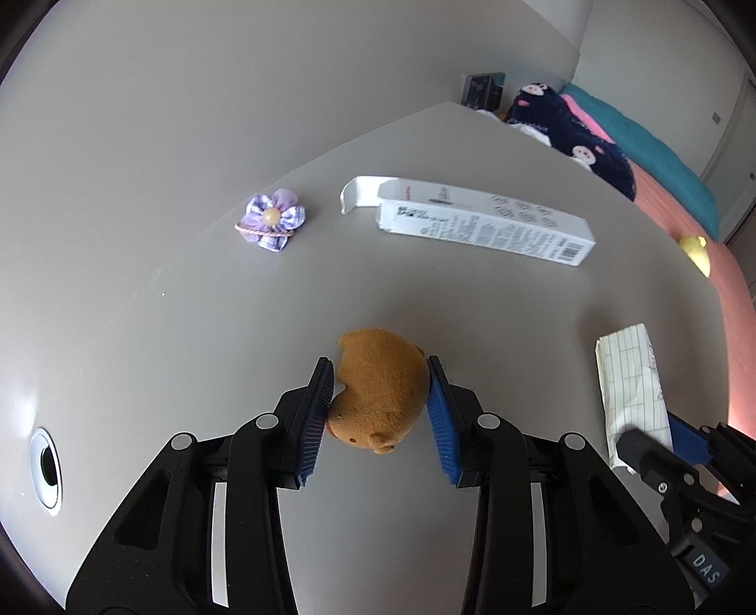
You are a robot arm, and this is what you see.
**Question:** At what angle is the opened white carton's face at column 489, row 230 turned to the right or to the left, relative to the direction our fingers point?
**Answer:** Left by 6°.

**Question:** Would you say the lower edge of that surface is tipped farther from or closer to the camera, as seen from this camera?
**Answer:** Farther.

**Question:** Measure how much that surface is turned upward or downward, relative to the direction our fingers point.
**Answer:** Down by 39°.

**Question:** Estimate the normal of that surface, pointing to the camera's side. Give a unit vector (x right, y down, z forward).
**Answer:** (-0.09, 0.82, -0.57)

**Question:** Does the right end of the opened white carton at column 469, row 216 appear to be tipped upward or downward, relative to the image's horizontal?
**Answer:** Down.

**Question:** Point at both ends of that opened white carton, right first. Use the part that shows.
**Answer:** column 593, row 248 and column 340, row 196

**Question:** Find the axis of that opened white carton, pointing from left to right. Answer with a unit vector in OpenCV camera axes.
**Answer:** (0.99, 0.14, -0.01)

